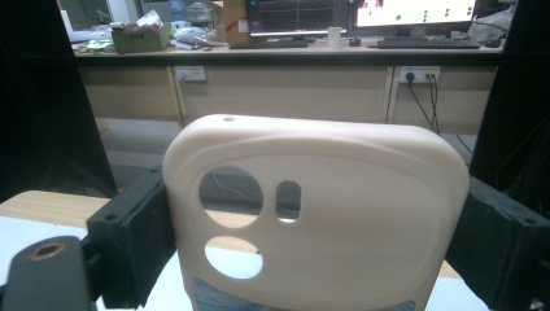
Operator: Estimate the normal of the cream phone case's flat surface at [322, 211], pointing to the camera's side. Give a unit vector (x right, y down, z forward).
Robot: (-0.13, 0.31, -0.94)
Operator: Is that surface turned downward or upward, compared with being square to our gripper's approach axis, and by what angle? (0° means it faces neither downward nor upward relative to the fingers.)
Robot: 1° down.
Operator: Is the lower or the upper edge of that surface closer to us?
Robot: Upper.
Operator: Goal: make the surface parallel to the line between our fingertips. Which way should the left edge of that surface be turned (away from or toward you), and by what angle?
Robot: Turn it 7° toward me.
